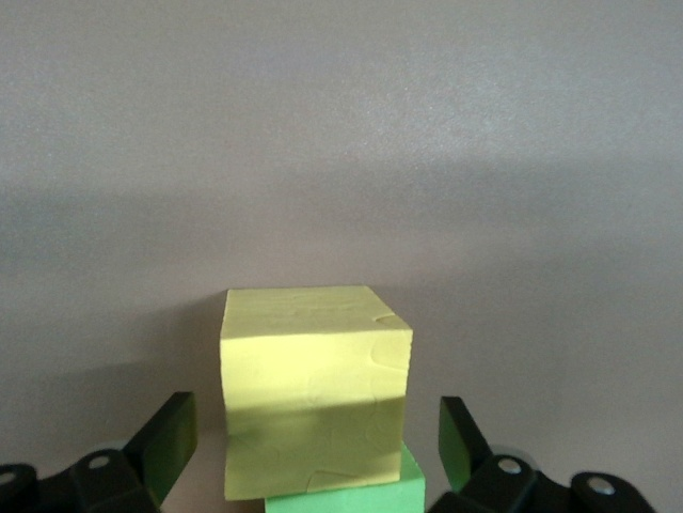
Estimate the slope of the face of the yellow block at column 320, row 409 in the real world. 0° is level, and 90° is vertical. 1°
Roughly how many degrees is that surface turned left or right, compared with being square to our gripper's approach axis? Right by 12°
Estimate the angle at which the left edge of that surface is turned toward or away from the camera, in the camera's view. Toward by 10°
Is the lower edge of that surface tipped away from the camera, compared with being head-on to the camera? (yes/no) Yes
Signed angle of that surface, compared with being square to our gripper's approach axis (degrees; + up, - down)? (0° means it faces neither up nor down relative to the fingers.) -8
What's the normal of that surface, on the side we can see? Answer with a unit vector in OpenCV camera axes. [0.19, 0.21, -0.96]
